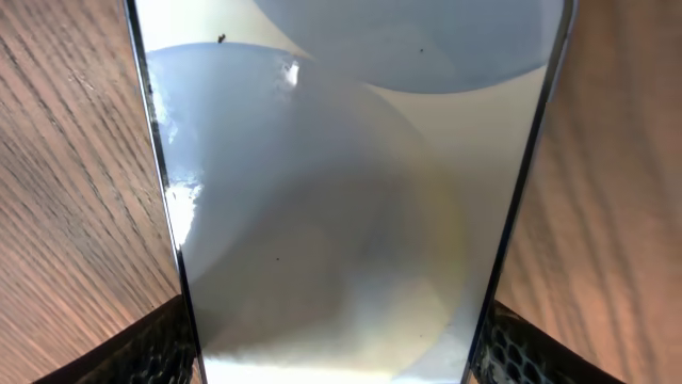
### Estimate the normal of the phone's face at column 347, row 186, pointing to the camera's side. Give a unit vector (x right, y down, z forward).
[-0.02, 0.37, -0.93]

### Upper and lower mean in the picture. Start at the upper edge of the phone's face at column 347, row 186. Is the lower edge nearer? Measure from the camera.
No.

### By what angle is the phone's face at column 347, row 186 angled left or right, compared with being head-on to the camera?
0°.

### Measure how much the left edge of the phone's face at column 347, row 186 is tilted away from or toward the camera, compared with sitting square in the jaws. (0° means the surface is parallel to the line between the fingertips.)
1° away.

